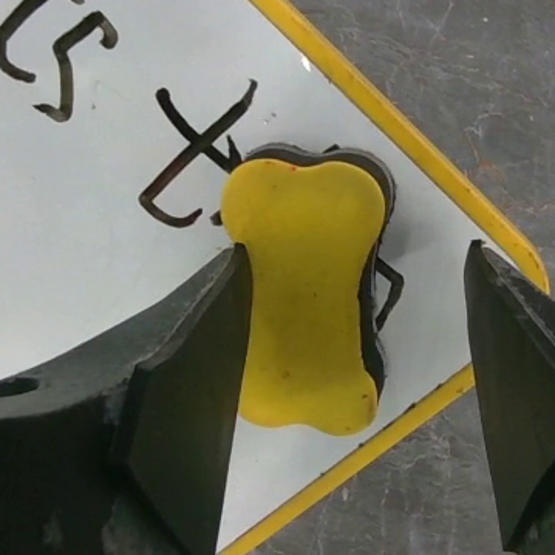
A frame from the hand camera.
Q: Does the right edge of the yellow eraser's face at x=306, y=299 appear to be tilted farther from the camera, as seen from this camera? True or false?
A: false
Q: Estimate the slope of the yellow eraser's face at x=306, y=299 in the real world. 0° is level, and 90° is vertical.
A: 40°
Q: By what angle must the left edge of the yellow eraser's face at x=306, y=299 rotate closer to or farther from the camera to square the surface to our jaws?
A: turn it closer to the camera by 3°
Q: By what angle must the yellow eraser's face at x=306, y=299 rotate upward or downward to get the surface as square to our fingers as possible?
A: turn it down by 33°
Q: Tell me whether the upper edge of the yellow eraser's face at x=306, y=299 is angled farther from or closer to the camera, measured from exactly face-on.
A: closer
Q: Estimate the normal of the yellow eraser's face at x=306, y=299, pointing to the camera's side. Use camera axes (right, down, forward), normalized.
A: [-0.18, 0.44, -0.88]
